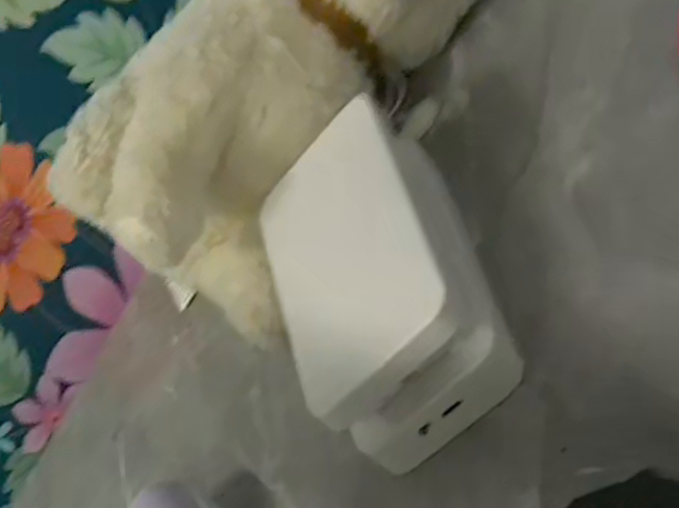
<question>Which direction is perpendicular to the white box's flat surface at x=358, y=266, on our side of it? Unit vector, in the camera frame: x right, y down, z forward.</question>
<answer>(-0.65, -0.52, -0.55)</answer>
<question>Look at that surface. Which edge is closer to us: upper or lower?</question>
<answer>lower</answer>
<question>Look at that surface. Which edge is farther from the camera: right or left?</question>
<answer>left</answer>
